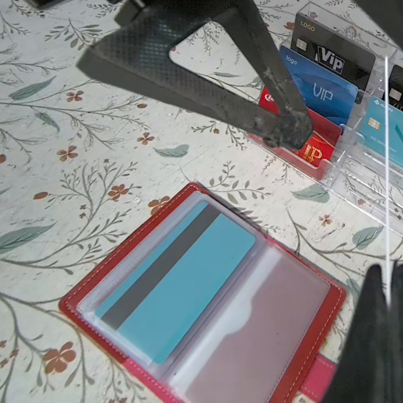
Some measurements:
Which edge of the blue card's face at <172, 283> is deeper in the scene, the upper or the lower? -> The upper edge.
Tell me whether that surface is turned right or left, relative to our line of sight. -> Left.
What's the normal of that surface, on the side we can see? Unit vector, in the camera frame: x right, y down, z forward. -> x=-0.11, y=-0.45, z=-0.88
